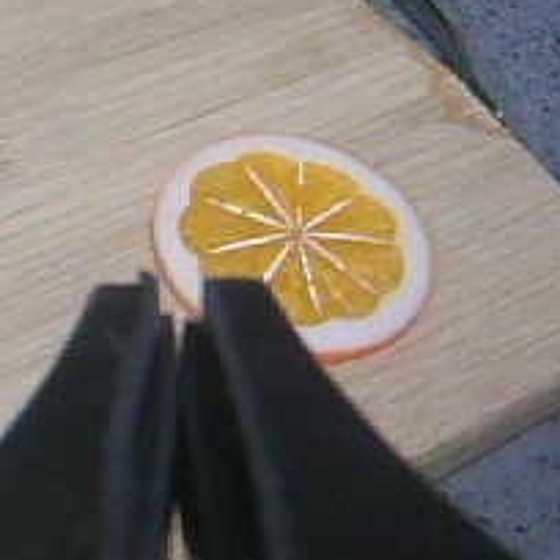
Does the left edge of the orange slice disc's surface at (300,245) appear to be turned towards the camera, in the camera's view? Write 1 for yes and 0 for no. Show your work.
Normal (right, down, forward): x=0.19, y=-0.58, z=-0.79
Result: 1
